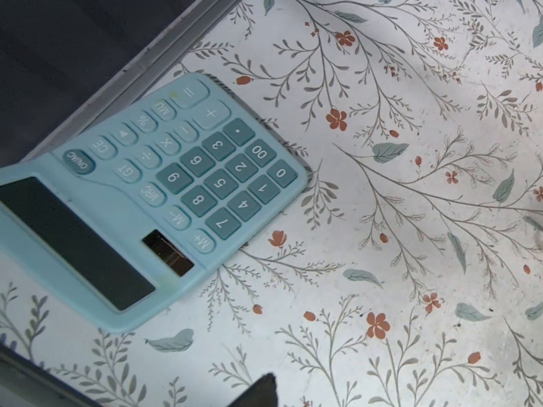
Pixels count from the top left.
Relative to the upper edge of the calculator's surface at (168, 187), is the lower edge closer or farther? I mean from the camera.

closer

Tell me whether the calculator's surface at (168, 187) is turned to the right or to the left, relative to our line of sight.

to the left

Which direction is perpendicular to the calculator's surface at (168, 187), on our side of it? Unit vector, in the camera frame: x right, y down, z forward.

[-0.14, -0.35, -0.93]

